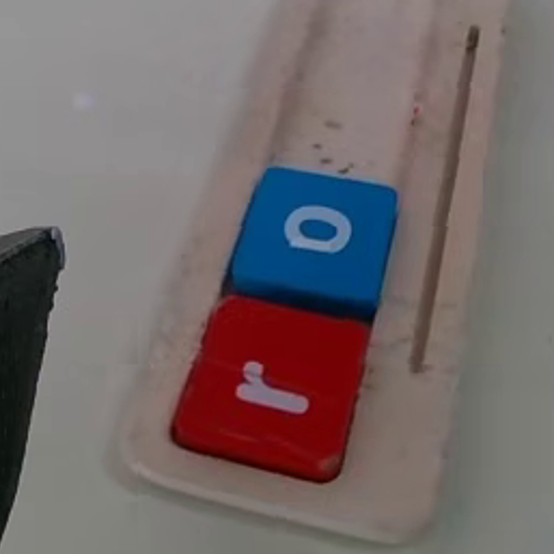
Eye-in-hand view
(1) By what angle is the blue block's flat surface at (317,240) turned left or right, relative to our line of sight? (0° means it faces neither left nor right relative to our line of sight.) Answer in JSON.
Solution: {"direction": "right", "degrees": 3}
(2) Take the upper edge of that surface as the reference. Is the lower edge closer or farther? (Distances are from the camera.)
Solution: closer
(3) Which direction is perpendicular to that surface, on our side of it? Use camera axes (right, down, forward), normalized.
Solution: x=0.00, y=-0.53, z=-0.85
